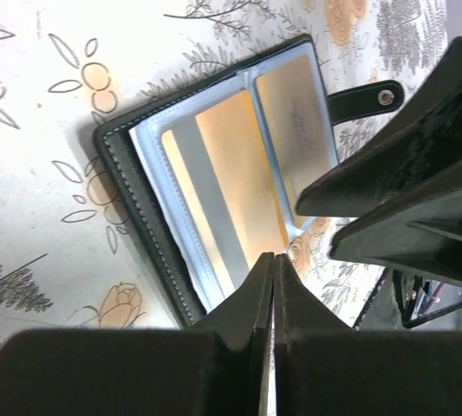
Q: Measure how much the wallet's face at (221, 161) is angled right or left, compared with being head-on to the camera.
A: right by 47 degrees
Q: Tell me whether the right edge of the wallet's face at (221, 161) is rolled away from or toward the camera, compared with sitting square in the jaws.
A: away
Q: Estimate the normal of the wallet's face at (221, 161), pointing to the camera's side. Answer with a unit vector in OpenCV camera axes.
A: x=0.75, y=0.05, z=-0.66
